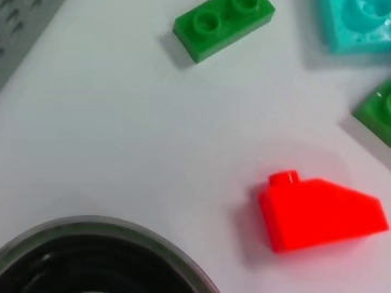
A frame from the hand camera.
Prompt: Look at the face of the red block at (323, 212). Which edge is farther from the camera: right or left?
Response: Right

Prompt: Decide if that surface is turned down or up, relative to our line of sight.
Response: Up

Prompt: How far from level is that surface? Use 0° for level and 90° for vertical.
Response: 3 degrees

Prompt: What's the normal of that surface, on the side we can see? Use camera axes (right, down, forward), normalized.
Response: [0.12, -0.23, -0.97]

